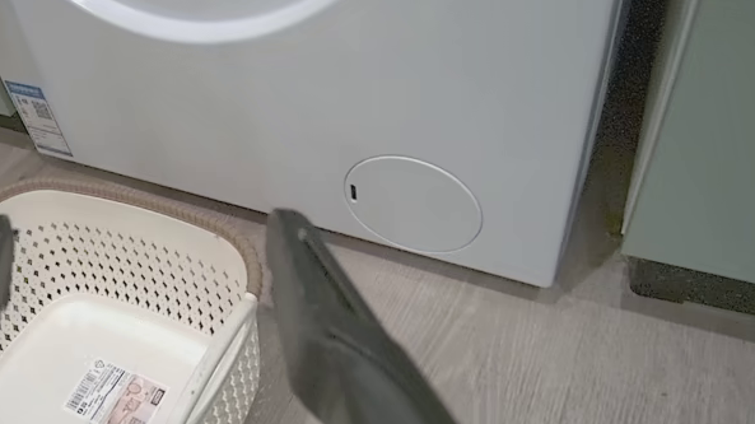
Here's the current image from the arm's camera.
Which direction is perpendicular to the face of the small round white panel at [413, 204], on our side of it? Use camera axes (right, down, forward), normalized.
[-0.33, 0.71, -0.62]
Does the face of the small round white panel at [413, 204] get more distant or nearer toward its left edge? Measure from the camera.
More distant.
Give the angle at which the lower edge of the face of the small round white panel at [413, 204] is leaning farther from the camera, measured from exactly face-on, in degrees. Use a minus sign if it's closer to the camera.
48
